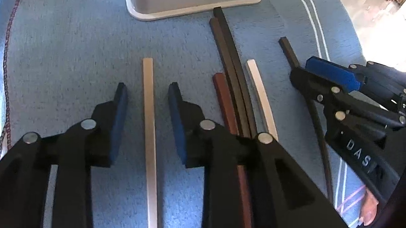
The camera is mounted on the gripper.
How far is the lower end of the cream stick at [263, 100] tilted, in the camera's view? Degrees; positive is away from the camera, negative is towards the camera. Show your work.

Ends: lower [274, 142]; upper [248, 59]
Axis, upper to lower (right, down, forward): [0.27, 0.96, -0.05]
Result: -1

